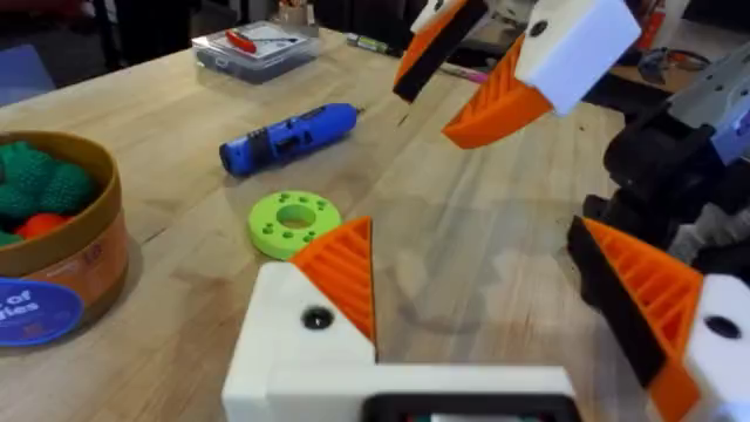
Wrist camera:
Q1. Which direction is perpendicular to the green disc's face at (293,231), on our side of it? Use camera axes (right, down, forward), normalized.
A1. [0.15, -0.78, -0.60]

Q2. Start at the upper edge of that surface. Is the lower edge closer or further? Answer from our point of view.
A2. Closer.

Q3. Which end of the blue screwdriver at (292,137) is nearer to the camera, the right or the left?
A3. Left.

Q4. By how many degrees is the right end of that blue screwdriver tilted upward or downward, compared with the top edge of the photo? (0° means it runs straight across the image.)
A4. Up by 21 deg.

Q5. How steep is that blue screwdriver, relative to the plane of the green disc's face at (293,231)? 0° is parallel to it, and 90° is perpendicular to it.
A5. 2 deg.

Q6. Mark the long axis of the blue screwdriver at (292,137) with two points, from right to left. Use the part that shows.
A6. (360,110) and (222,164)

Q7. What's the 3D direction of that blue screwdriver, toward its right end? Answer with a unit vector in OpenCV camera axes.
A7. [0.65, -0.41, 0.64]

